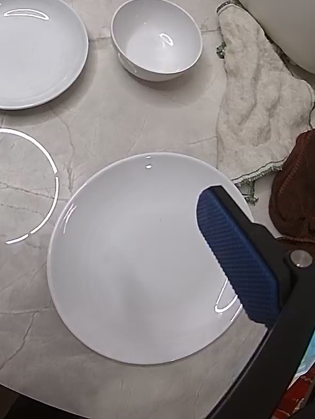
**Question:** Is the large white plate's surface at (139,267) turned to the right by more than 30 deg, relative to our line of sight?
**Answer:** no

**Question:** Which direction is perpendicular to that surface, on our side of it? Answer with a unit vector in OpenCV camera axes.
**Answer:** x=0.28, y=-0.11, z=-0.95

